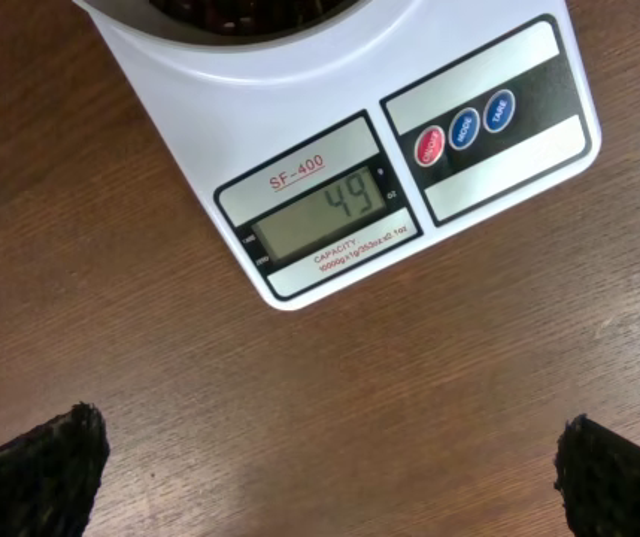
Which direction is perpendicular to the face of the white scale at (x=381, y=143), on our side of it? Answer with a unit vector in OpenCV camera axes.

x=-0.01, y=0.36, z=-0.93

